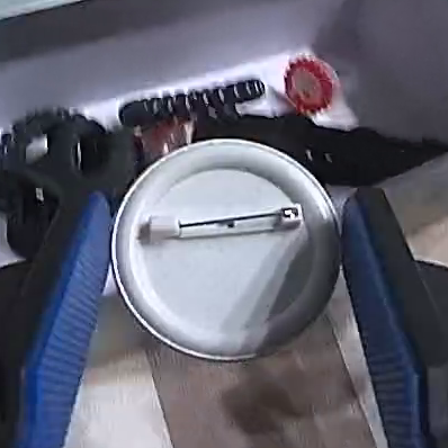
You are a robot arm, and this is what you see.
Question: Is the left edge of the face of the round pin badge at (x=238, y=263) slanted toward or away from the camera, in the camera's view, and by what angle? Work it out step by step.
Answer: Normal (right, down, forward): x=0.04, y=-0.19, z=-0.98
Result: 4 degrees toward the camera

